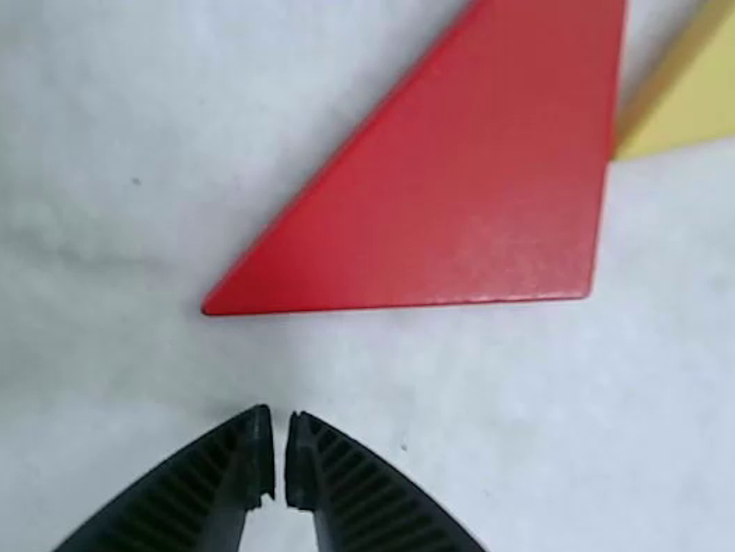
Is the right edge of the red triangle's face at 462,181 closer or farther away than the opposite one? Farther away
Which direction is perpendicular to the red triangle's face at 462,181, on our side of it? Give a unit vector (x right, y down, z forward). (0.09, 0.26, -0.96)
